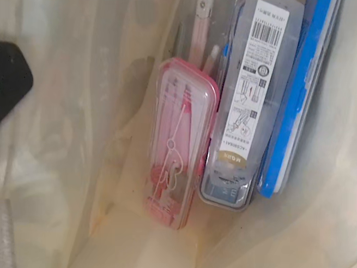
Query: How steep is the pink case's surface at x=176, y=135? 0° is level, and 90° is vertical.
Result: 27 deg
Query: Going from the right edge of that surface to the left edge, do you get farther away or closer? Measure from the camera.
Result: farther away
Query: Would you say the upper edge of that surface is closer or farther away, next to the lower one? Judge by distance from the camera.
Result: closer
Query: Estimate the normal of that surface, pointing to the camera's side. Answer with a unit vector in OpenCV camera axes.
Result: [-0.57, 0.16, -0.81]
